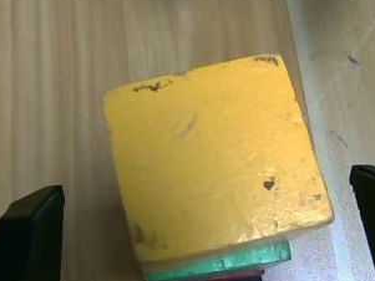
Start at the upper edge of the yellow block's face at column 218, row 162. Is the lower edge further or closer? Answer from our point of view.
closer
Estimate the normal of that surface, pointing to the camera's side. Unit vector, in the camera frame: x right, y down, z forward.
(0.00, -0.34, -0.94)
